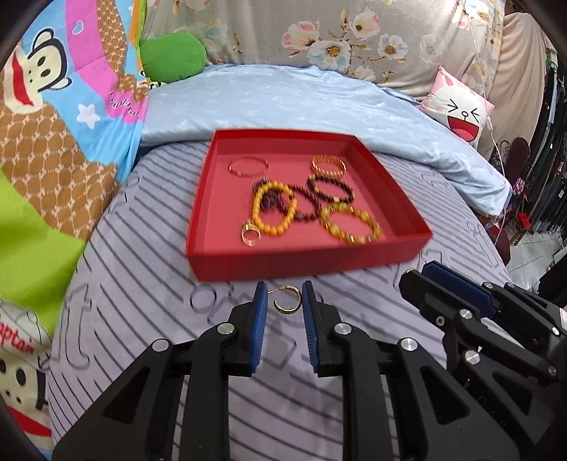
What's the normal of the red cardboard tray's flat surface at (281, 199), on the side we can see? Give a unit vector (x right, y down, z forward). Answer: (0.09, -0.66, -0.75)
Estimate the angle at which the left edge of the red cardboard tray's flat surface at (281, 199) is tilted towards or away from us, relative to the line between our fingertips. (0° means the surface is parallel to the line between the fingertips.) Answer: Towards by 4°
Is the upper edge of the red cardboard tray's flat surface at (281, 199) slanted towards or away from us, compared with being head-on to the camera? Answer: Away
